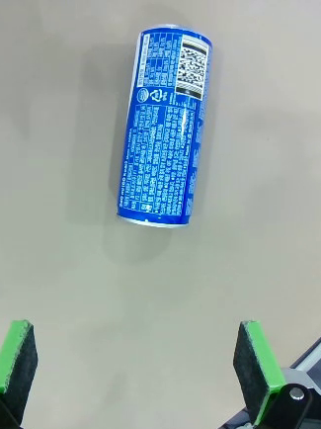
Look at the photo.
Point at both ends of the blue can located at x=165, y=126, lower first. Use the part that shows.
x=156, y=226 and x=174, y=25
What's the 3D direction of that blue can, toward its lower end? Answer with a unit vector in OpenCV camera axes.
[-0.10, 0.99, 0.13]
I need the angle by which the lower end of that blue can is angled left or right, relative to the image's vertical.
left by 5 degrees
